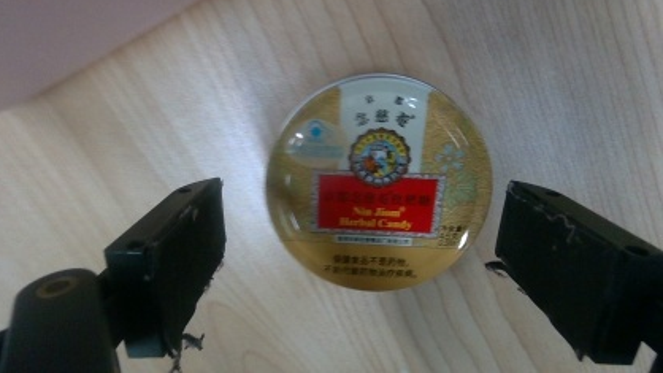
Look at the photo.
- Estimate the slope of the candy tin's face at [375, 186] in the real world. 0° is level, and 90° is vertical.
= 0 deg
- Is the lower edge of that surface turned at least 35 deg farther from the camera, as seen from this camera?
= no
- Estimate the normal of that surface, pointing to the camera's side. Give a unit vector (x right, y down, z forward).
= x=-0.04, y=0.33, z=-0.94
